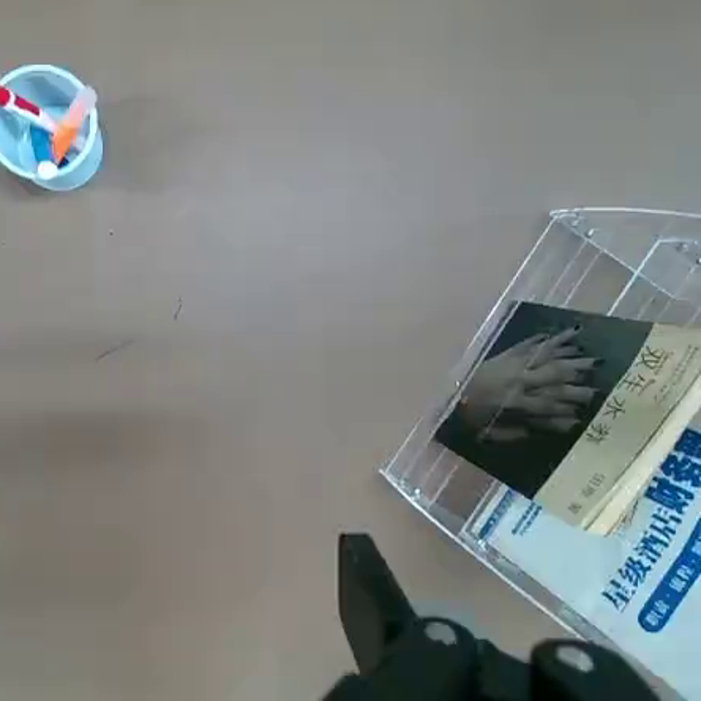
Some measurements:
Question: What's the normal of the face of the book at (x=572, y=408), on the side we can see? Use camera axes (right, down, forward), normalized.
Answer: [-0.76, -0.50, -0.40]

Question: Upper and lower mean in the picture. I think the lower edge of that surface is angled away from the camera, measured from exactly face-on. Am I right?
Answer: nope

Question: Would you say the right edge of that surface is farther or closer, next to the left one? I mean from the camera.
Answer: closer

